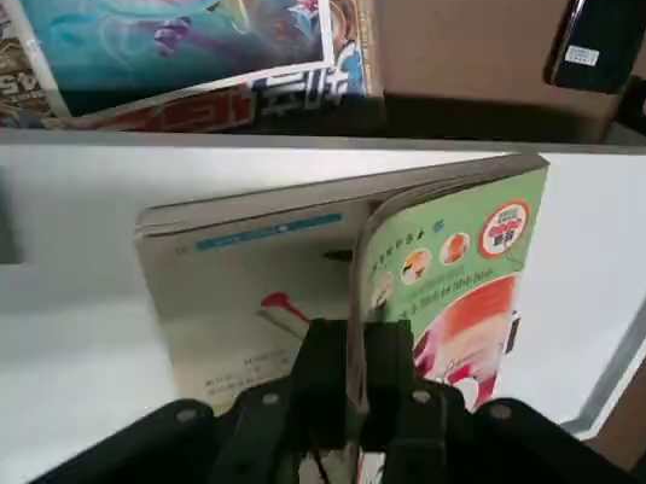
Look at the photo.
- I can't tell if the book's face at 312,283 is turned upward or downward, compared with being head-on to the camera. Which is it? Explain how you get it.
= Normal (right, down, forward): (0.22, 0.57, -0.79)
Result: Down
